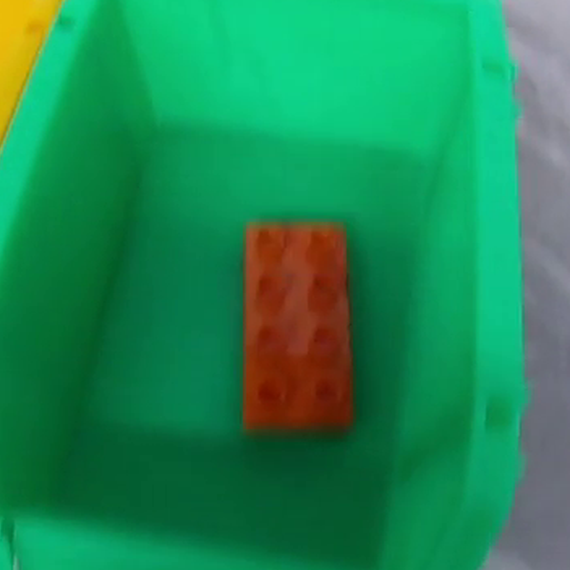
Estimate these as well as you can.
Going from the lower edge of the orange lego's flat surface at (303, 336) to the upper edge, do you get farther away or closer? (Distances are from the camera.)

Farther away

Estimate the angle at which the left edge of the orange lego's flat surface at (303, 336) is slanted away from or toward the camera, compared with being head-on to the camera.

1 degree away

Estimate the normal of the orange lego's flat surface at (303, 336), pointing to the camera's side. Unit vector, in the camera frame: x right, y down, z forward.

(-0.05, -0.38, -0.92)

